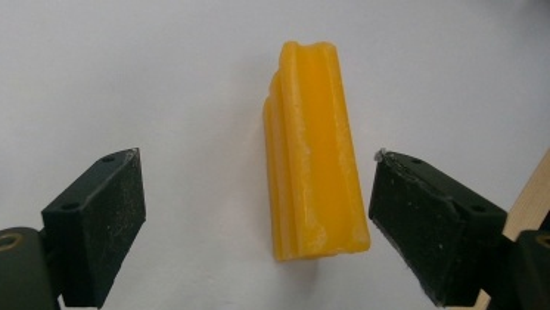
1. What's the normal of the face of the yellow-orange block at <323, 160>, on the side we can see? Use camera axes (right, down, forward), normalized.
[0.17, -0.39, -0.90]
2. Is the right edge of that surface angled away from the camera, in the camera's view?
yep
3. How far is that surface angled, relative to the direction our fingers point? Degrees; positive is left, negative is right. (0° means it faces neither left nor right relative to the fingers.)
-4
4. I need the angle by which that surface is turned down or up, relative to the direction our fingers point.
38° up
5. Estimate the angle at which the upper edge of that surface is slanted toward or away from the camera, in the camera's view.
23° away
